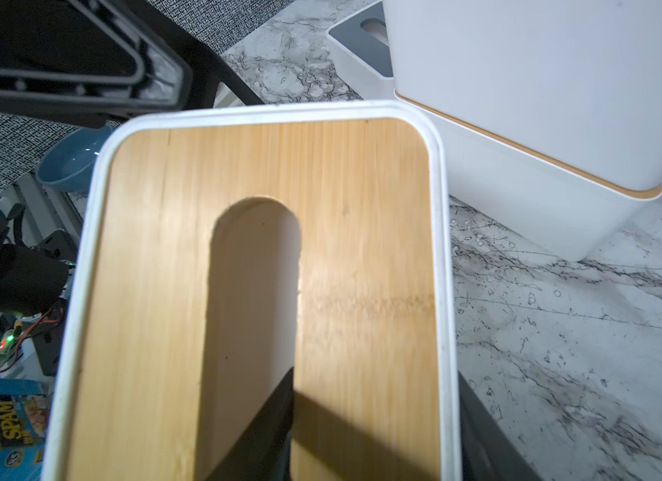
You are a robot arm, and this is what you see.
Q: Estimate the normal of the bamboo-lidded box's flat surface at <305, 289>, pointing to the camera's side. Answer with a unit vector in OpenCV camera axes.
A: x=-0.23, y=-0.17, z=-0.96
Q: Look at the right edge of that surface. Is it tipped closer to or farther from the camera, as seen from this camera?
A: closer
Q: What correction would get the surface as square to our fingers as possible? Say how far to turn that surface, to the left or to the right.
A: turn it 5 degrees right
